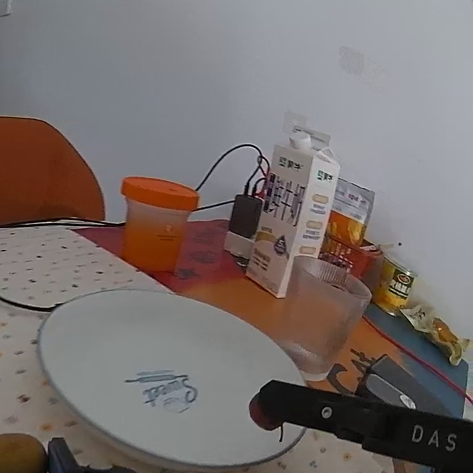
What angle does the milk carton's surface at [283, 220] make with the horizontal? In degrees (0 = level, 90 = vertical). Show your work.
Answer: Normal (right, down, forward): (-0.70, -0.01, -0.72)
Up: (0.27, -0.94, -0.23)
Result: 89°
